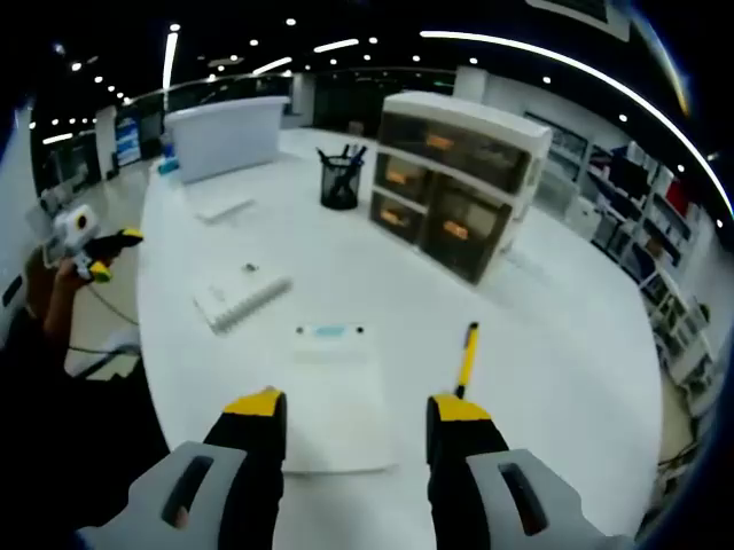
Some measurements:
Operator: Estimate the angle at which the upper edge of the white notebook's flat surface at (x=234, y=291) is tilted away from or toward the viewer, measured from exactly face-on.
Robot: away by 49°
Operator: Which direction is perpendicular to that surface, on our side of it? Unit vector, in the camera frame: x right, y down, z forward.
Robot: (0.08, -0.77, -0.64)
